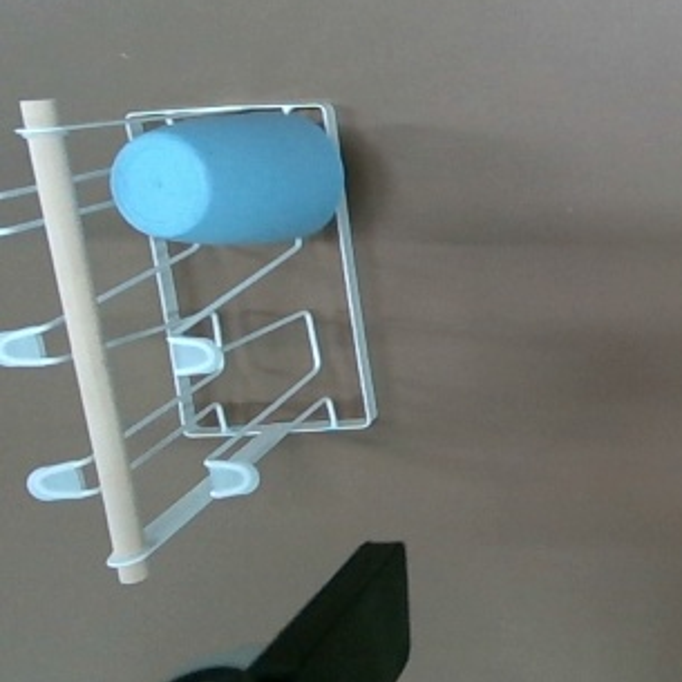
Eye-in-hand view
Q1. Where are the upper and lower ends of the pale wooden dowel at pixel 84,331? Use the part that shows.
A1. 36,101 and 132,558

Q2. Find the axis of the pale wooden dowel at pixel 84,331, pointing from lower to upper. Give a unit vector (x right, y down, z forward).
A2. (-0.13, -0.93, -0.34)

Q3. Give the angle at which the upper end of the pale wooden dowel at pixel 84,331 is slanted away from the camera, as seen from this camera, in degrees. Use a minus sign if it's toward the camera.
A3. -17

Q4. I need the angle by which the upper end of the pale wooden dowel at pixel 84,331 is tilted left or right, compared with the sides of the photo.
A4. 12 degrees left.

